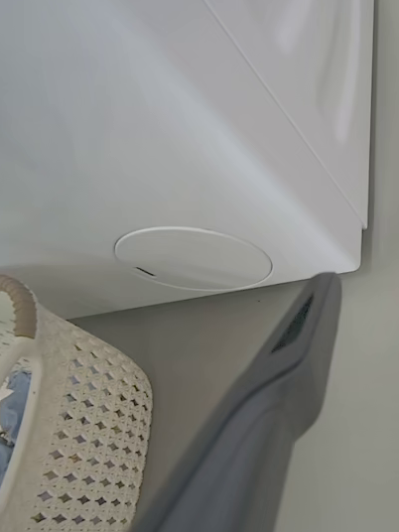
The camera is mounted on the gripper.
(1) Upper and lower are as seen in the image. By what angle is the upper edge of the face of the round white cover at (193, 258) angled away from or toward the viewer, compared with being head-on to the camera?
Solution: 64 deg toward
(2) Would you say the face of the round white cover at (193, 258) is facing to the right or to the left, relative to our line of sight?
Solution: Left
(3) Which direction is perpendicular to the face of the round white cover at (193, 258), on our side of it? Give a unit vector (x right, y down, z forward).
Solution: (-0.16, 0.90, -0.42)
